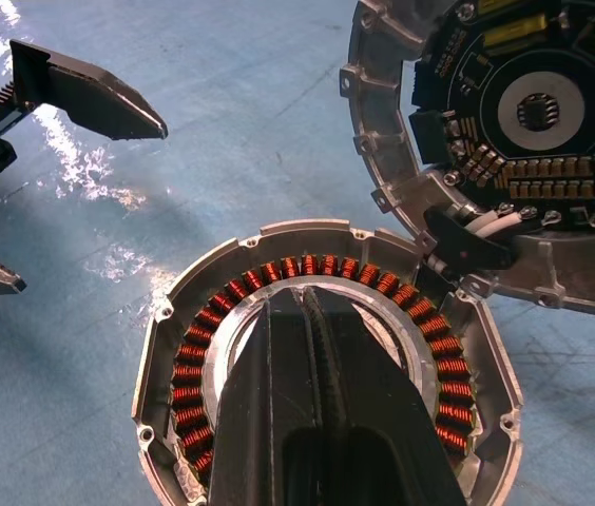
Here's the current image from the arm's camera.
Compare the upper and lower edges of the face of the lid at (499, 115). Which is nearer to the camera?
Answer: Upper
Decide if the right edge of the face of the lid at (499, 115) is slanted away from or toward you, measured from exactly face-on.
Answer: Toward
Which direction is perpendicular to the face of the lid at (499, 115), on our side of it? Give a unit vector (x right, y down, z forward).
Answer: x=-0.71, y=0.48, z=-0.51
